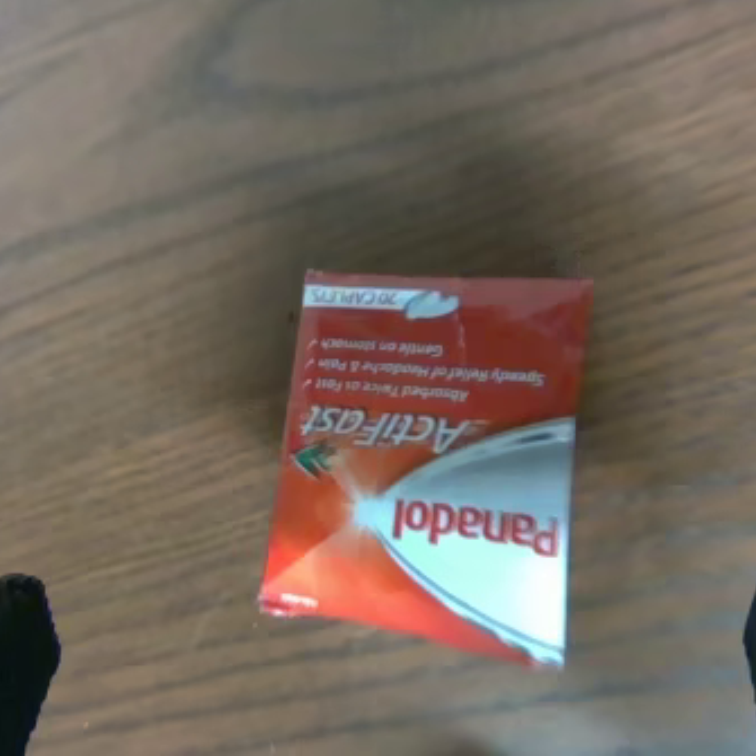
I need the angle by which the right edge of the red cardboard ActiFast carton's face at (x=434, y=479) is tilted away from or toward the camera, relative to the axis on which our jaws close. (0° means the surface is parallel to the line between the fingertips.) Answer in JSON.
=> {"direction": "toward", "degrees": 15}
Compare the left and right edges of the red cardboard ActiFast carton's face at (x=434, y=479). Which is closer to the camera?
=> Right.
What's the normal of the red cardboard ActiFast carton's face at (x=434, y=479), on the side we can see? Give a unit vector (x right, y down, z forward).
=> [-0.27, -0.15, -0.95]
